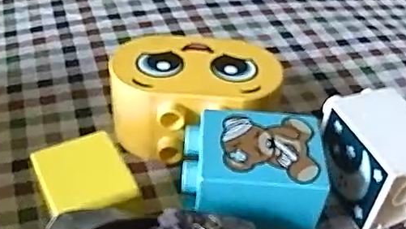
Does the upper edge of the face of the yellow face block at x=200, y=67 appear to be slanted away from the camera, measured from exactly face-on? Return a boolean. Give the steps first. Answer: Normal (right, down, forward): (0.07, -0.75, -0.66)
Result: True
